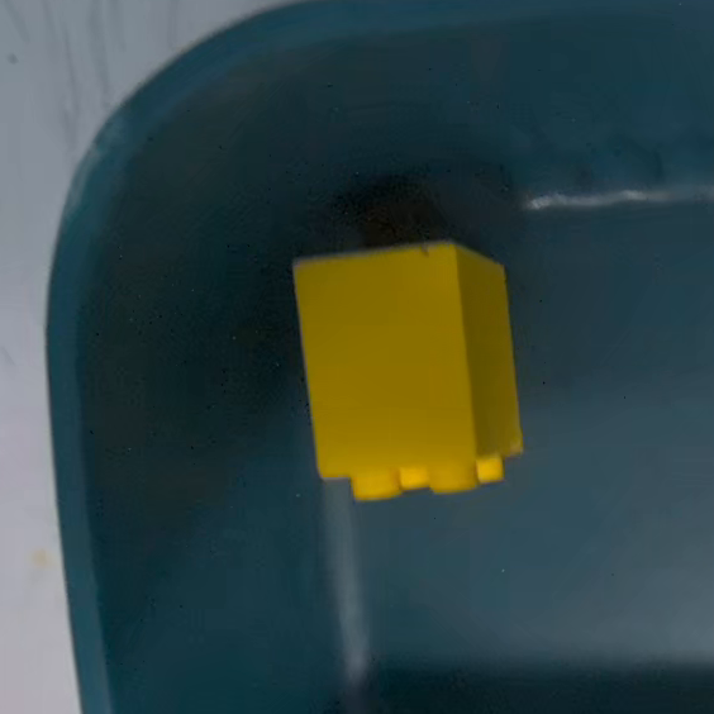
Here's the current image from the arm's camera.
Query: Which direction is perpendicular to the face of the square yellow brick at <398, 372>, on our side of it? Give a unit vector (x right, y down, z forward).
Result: (-0.44, 0.02, -0.90)
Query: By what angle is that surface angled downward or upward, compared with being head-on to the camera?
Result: 2 degrees downward.
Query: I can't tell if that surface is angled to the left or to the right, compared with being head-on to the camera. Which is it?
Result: To the left.
